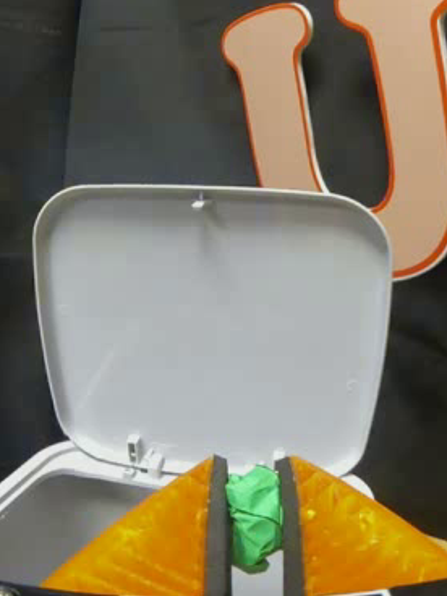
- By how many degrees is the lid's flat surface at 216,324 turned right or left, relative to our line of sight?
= 11 degrees left
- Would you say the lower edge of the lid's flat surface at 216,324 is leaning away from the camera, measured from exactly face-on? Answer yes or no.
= Yes
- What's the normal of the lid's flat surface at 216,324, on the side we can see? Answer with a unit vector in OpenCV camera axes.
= [-0.17, 0.32, -0.93]
